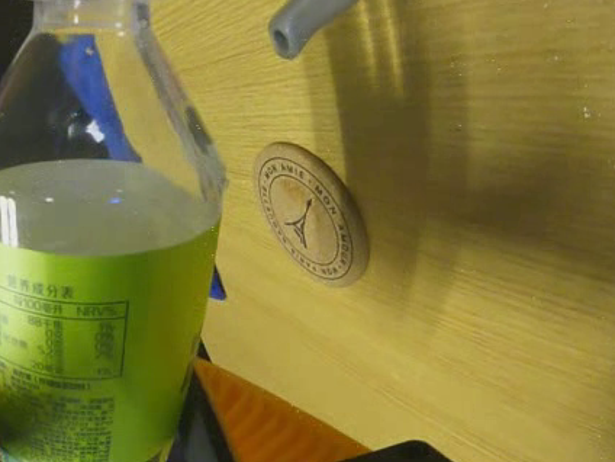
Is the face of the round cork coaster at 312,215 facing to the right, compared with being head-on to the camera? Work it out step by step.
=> Normal (right, down, forward): [-0.73, 0.50, -0.46]
Result: No.
